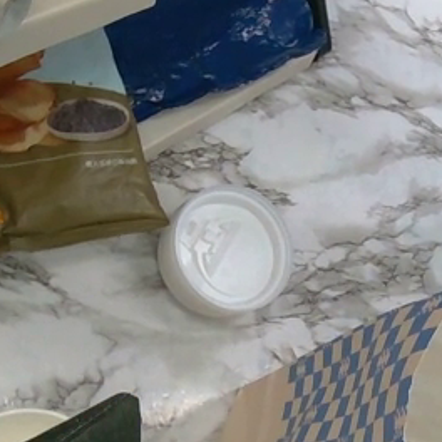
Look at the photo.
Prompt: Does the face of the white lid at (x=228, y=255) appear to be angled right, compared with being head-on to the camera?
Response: Yes

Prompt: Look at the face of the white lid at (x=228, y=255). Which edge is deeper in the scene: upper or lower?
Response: Upper

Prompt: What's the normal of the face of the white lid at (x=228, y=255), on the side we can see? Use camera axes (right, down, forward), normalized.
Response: (0.38, -0.28, -0.88)

